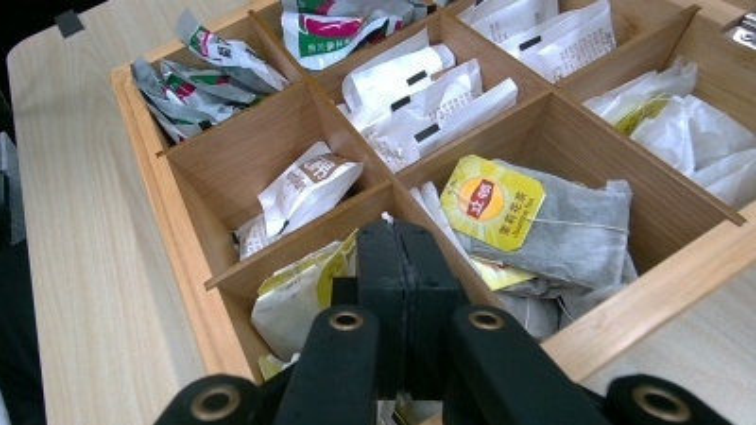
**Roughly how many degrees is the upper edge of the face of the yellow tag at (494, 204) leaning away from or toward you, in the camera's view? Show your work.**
Normal (right, down, forward): [-0.12, -0.28, -0.95]
Result: 17 degrees away from me

